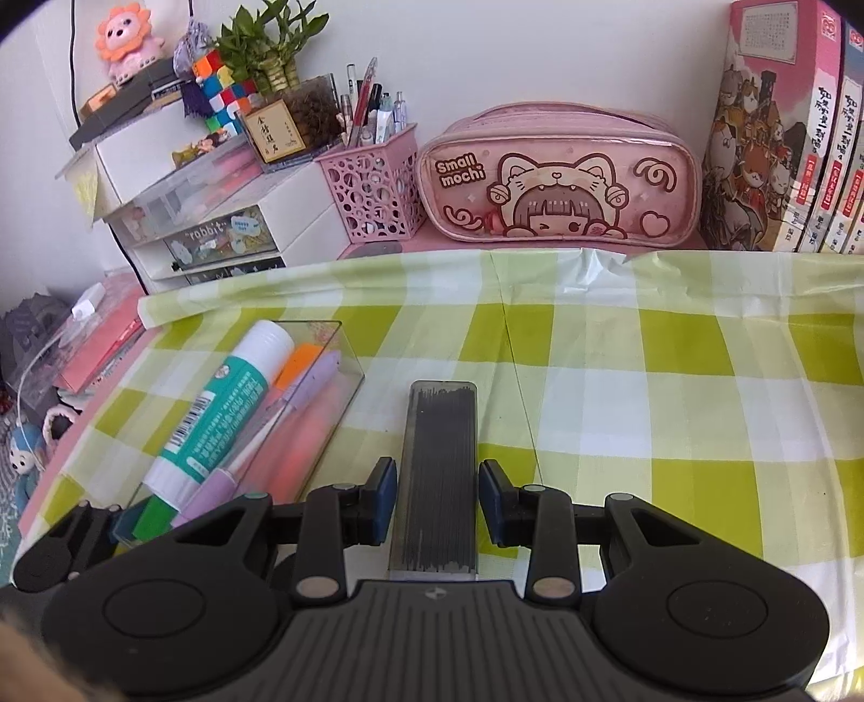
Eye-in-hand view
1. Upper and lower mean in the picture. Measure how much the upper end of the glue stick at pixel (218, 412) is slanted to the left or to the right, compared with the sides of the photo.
33° to the right
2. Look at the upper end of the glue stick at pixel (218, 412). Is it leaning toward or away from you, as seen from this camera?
away from me
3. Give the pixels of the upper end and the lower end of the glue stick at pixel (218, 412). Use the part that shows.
(279, 326) and (164, 501)
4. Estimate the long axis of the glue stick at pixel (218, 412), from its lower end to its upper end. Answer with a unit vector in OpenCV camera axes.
x=0.29, y=-0.69, z=0.66
